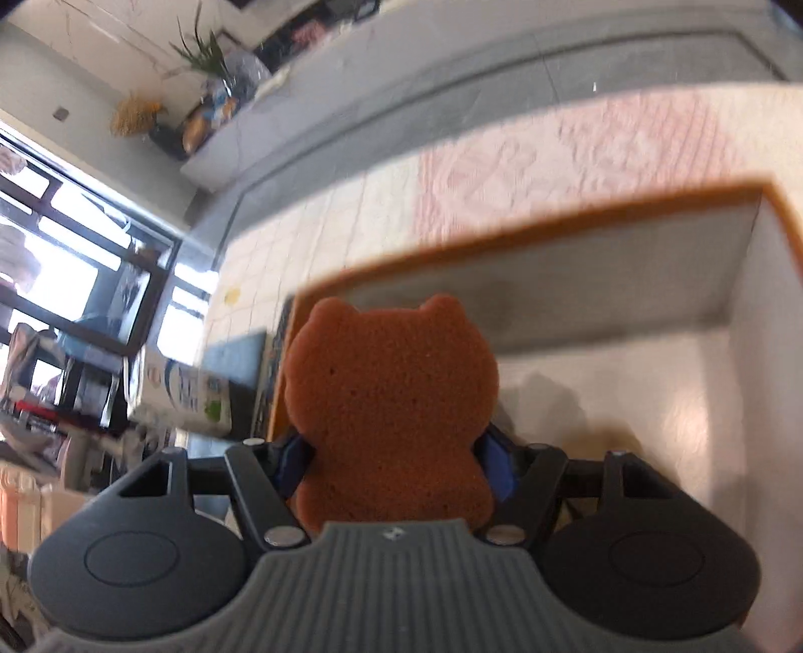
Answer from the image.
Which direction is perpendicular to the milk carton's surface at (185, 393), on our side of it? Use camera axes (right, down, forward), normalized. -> (0.79, -0.54, -0.30)
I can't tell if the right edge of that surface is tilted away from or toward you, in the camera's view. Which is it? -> away
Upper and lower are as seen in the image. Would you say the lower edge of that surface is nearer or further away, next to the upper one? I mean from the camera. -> nearer
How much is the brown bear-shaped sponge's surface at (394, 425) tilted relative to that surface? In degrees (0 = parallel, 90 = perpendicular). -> 71°
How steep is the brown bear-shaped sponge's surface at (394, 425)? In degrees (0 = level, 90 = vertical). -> 42°
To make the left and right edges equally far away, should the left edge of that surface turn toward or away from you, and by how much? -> 0°
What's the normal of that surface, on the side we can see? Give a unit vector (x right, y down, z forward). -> (0.02, -0.04, -1.00)
